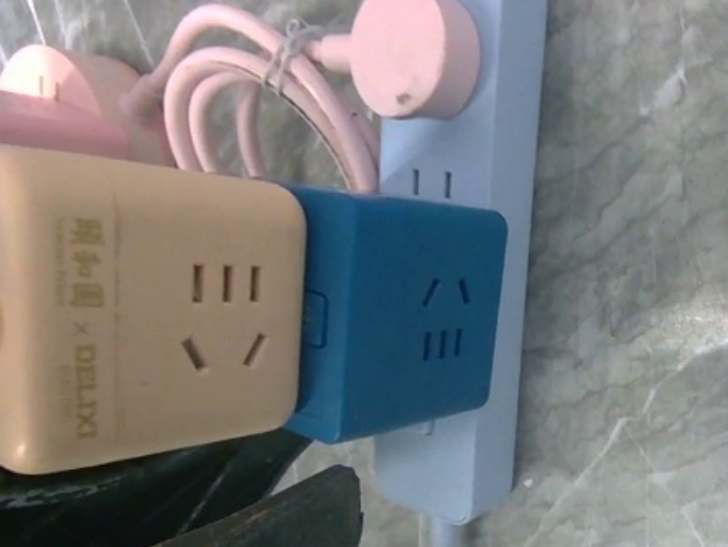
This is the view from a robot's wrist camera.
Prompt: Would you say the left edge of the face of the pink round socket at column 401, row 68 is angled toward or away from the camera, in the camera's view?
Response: away

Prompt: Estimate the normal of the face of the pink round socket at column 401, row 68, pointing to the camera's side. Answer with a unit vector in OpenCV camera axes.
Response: (-0.70, 0.05, -0.71)

